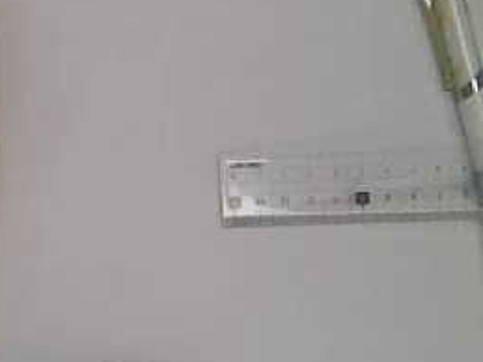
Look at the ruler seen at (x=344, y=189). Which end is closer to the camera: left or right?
The left end
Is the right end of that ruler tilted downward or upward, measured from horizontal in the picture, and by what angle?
2° upward
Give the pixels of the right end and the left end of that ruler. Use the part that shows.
(x=481, y=184) and (x=220, y=194)
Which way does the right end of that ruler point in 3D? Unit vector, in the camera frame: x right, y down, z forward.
(0.94, -0.04, 0.35)
